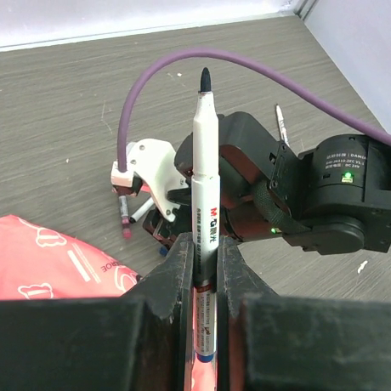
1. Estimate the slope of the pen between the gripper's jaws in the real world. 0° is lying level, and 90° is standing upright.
49°
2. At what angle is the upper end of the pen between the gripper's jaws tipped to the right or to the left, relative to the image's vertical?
0°
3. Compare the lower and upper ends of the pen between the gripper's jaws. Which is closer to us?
upper
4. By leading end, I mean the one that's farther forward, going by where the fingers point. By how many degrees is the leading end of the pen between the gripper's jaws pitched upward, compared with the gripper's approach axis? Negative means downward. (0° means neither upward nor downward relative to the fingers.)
67
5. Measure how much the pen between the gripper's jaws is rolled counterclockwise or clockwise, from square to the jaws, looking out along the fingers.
0°
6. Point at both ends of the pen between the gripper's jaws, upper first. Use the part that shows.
(x=206, y=68) and (x=205, y=362)
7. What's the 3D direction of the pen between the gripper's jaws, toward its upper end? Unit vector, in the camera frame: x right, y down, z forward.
(-0.01, -0.90, -0.44)
